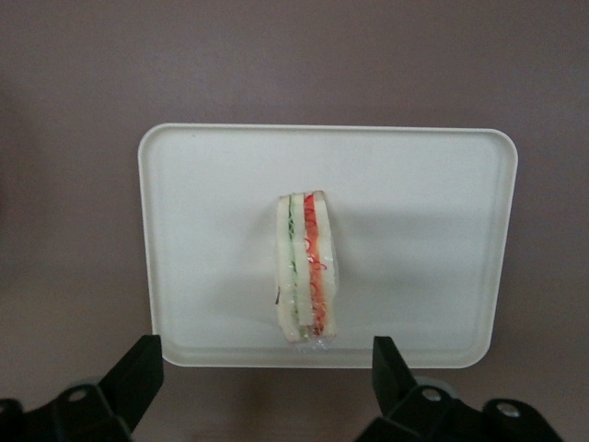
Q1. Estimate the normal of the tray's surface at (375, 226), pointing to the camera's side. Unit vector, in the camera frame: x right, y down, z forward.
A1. [0.00, 0.21, -0.98]

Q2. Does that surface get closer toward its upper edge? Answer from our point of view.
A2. yes

